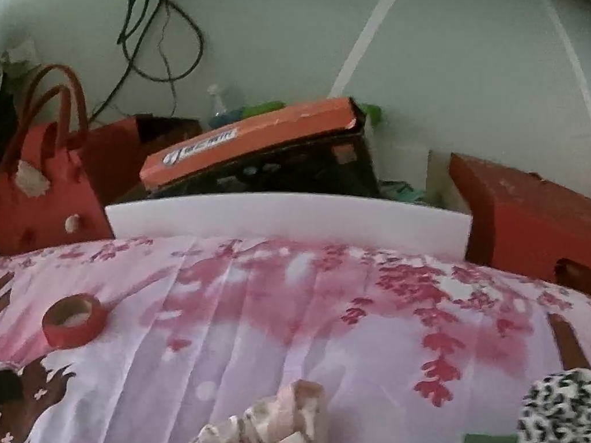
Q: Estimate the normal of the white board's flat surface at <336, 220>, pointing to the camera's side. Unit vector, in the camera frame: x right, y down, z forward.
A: [-0.20, 0.18, -0.96]
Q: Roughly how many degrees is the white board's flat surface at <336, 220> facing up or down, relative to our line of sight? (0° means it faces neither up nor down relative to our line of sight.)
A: 10° down
